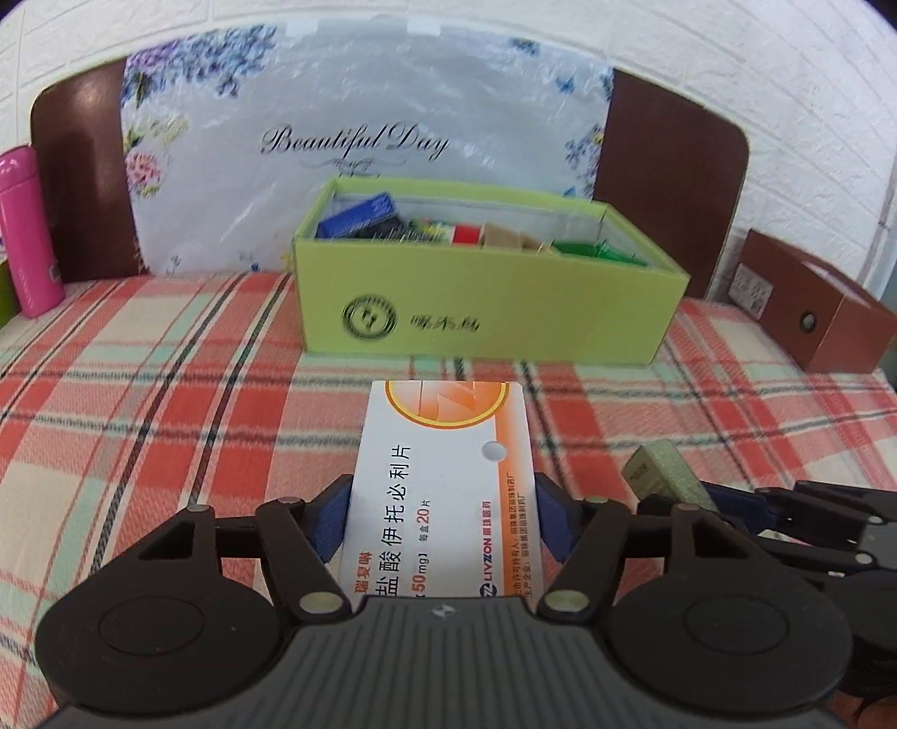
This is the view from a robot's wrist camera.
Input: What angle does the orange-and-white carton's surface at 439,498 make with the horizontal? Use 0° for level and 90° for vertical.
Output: 7 deg.
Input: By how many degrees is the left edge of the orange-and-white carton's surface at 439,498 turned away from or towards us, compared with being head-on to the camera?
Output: 0 deg.
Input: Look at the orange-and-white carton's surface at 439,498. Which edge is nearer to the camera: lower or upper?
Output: Lower.
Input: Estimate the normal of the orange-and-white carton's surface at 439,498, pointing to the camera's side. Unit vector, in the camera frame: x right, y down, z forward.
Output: [0.02, -0.73, -0.68]
